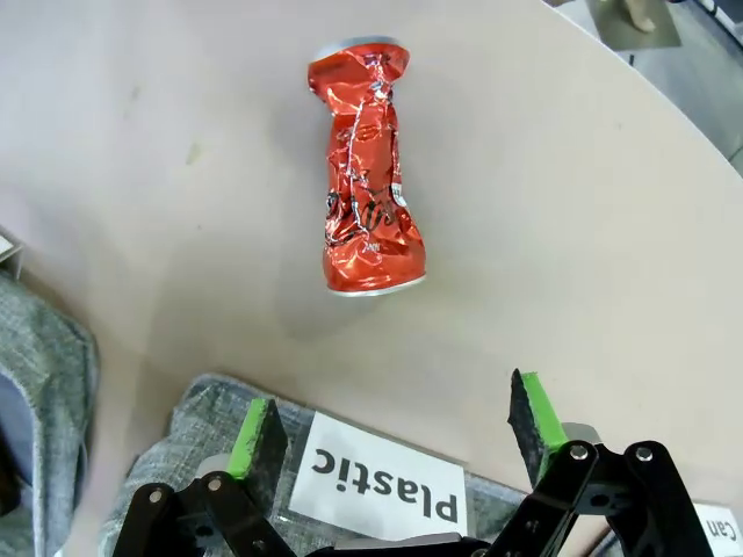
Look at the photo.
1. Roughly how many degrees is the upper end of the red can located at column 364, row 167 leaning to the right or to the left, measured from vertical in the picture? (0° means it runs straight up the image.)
6° left.
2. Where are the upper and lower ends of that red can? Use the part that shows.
column 349, row 38 and column 378, row 295
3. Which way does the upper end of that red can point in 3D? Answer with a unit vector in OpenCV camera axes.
x=-0.11, y=-0.99, z=-0.13
